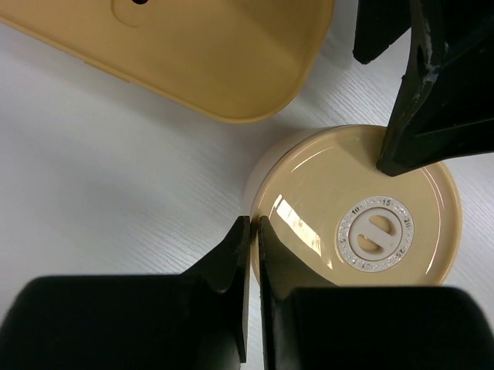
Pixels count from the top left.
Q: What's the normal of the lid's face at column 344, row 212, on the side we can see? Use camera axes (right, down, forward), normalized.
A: x=0.10, y=0.18, z=-0.98
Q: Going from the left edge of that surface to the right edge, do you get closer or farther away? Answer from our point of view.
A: farther away
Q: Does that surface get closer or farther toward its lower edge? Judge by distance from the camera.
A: farther
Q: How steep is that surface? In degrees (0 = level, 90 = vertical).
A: 1°
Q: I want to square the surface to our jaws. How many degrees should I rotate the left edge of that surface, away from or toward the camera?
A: turn it 8° away from the camera
